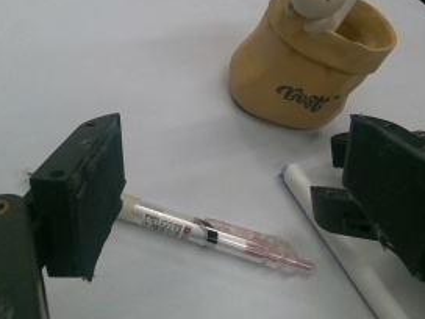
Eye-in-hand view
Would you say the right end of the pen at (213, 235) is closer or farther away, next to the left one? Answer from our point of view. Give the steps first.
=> Ends: right (314, 265); left (118, 207)
Axis, left to right (right, down, forward): (0.93, 0.30, 0.20)
Result: farther away
